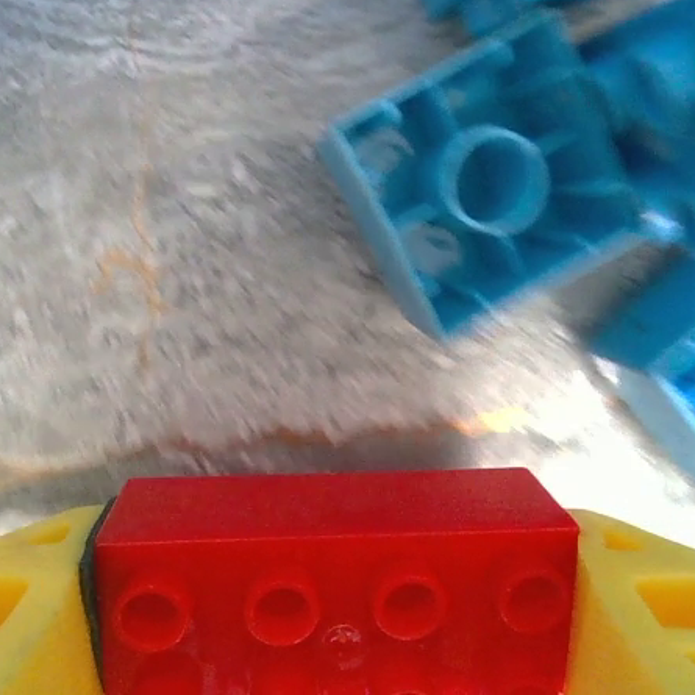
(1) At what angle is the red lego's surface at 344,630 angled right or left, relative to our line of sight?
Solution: right by 5 degrees
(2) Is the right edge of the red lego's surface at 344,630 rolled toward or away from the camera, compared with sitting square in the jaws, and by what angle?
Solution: away by 4 degrees
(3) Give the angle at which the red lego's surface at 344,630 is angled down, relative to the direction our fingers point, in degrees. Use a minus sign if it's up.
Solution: -21
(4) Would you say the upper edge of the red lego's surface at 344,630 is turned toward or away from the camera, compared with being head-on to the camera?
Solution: toward
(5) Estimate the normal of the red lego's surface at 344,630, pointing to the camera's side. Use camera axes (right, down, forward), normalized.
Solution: [0.09, 0.12, -0.99]
